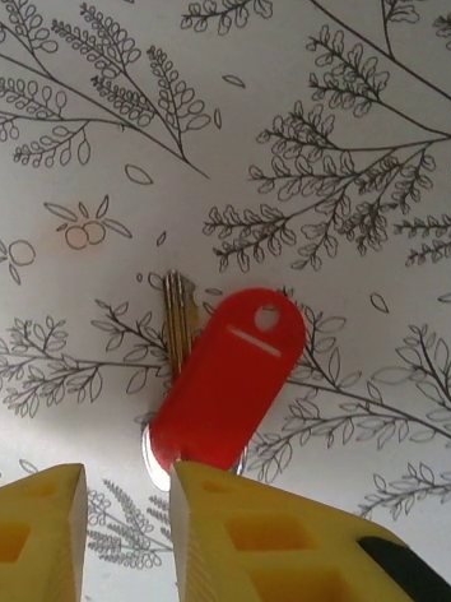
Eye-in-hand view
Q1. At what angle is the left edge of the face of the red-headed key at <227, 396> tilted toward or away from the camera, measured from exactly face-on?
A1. 11° toward the camera

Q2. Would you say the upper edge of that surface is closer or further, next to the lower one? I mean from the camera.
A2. closer

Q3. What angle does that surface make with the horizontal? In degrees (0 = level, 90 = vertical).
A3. 3°

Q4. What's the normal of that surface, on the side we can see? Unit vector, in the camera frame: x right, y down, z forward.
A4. [0.18, 0.17, -0.97]

